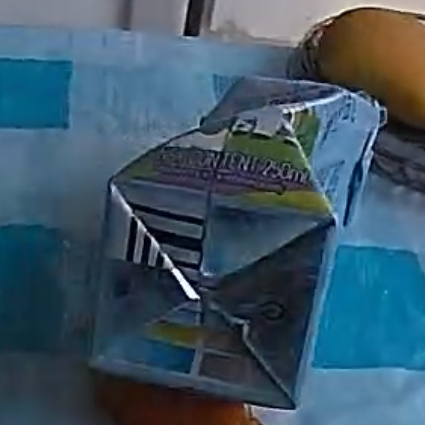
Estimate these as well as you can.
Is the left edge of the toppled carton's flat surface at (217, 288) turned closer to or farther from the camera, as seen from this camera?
farther
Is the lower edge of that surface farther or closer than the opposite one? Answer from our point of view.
farther
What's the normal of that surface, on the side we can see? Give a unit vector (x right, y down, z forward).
[-0.17, 0.26, -0.95]
